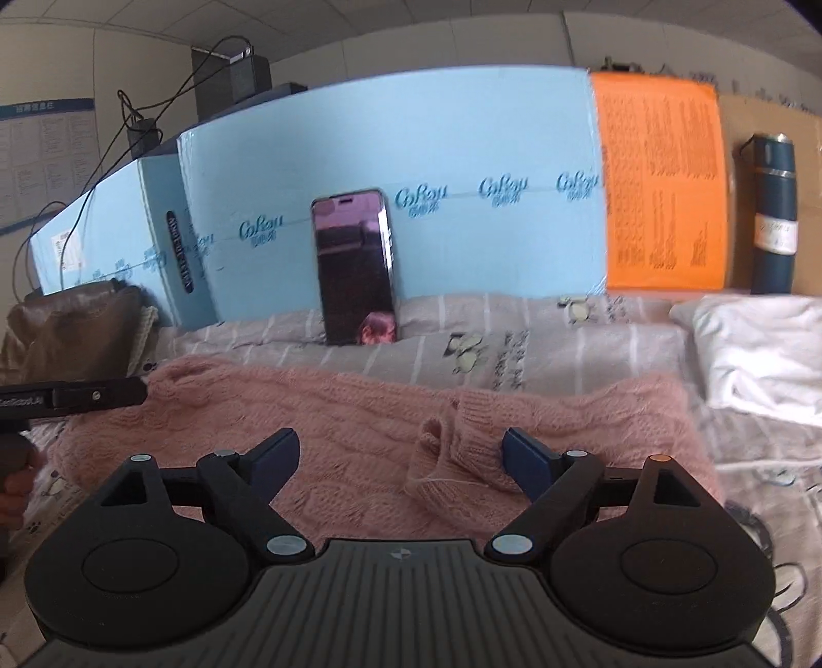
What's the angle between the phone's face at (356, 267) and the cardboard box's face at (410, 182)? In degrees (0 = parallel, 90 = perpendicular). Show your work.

Normal (right, down, forward): [-0.11, 0.14, -0.98]
Other normal: [0.02, 0.37, -0.93]
Result: 16°.

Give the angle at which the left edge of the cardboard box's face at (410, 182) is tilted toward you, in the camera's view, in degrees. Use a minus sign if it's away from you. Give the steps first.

Normal (right, down, forward): [0.02, 0.37, -0.93]
Result: 1

